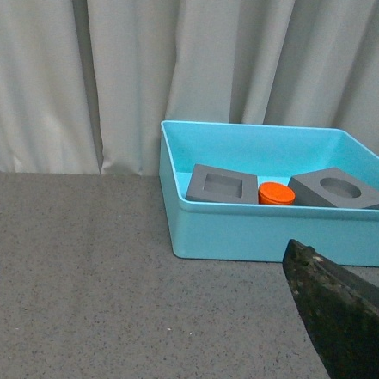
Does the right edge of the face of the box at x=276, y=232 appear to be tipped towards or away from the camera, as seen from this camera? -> Away.
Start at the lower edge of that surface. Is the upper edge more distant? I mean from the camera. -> No.
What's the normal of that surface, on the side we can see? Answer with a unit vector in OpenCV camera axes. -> (0.13, 0.64, -0.76)
